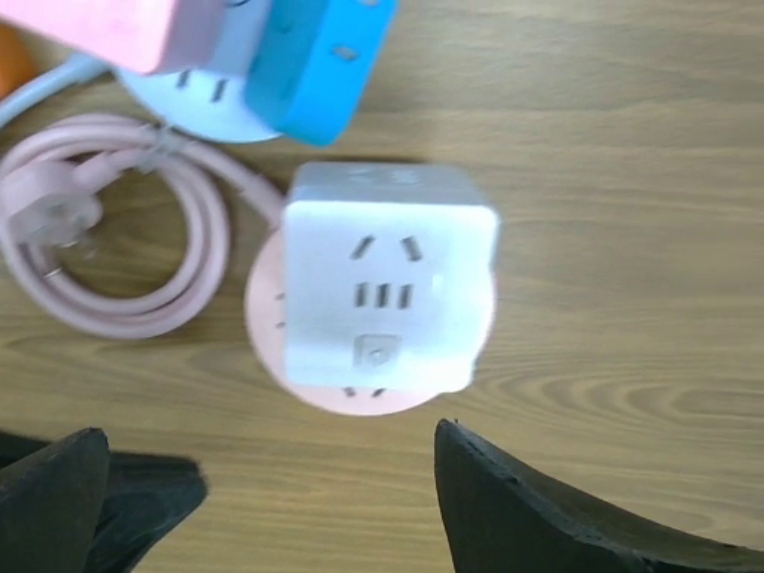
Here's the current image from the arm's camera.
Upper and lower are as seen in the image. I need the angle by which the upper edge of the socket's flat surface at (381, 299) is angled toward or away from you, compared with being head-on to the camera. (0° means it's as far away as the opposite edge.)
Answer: 21 degrees toward me.
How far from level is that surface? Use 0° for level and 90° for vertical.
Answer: 3 degrees.
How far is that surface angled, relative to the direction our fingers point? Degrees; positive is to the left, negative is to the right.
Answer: 6
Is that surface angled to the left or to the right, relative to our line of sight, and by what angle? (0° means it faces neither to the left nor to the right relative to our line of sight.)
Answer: 3 degrees to the right.
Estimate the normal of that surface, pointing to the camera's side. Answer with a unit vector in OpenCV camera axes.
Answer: [0.05, 0.34, -0.94]
